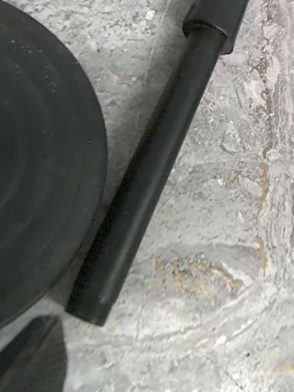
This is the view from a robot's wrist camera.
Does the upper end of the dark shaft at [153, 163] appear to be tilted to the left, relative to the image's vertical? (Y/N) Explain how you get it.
Ends: upper [213, 28]; lower [83, 319]
Result: N

